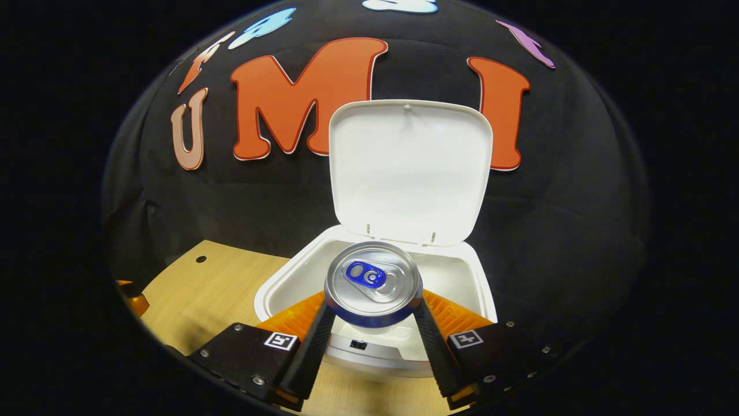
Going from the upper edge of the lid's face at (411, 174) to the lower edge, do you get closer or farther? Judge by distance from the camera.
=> farther
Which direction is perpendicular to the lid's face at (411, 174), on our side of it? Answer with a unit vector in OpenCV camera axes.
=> (-0.31, 0.40, -0.86)
